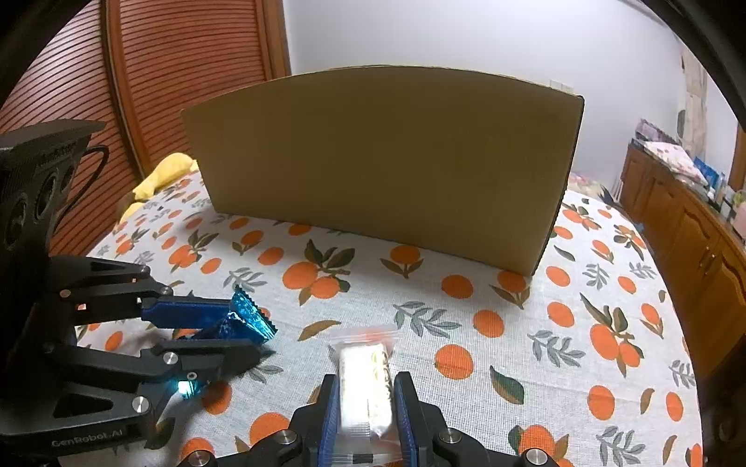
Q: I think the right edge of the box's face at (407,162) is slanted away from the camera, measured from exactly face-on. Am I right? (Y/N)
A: N
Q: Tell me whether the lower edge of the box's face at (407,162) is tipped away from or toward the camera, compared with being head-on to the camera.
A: away
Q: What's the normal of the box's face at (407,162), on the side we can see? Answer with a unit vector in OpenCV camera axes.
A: x=-0.40, y=0.57, z=-0.72
